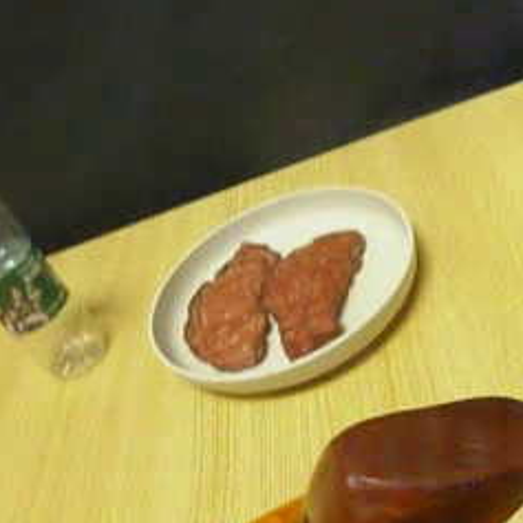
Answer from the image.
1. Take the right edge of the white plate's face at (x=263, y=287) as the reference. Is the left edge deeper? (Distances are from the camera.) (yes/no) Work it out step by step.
Normal (right, down, forward): (-0.43, -0.67, -0.60)
Result: yes
